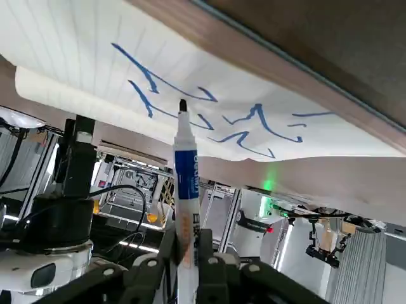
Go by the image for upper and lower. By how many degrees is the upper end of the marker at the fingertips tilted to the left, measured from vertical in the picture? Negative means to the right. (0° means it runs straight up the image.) 2
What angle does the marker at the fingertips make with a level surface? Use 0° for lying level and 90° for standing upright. 70 degrees
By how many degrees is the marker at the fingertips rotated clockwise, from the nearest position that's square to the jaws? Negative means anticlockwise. -1
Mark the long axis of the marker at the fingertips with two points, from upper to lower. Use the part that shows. <183, 99> and <190, 302>
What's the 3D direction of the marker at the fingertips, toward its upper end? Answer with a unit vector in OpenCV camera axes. [-0.03, -1.00, -0.02]
